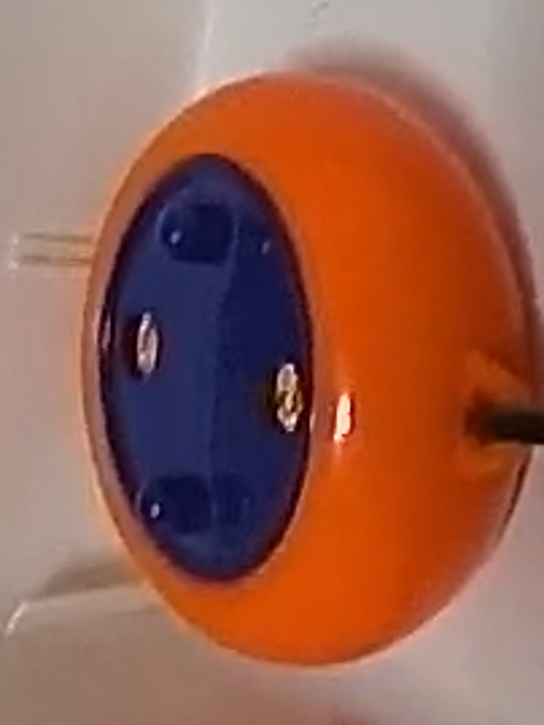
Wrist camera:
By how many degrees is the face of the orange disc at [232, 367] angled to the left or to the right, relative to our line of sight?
53° to the left

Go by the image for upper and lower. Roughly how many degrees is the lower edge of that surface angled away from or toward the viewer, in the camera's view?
2° away from the viewer

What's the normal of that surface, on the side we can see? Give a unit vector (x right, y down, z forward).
x=-0.78, y=0.02, z=-0.63

